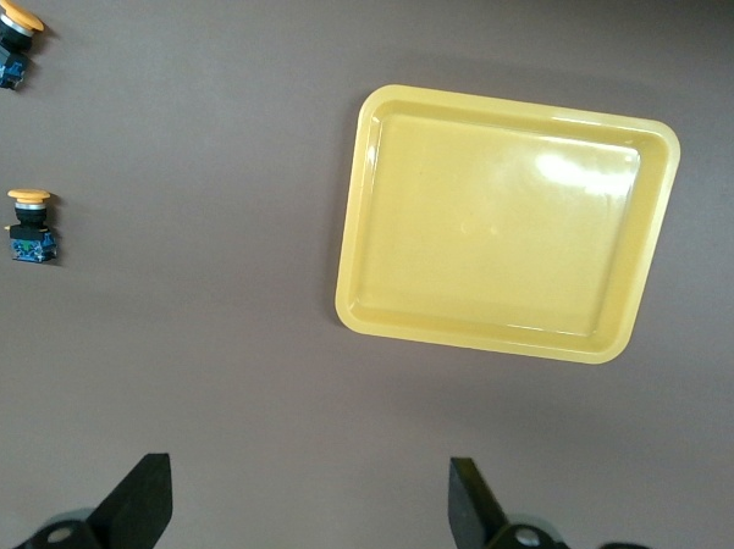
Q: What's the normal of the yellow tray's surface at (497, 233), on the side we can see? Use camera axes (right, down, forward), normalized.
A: x=0.01, y=0.18, z=-0.98
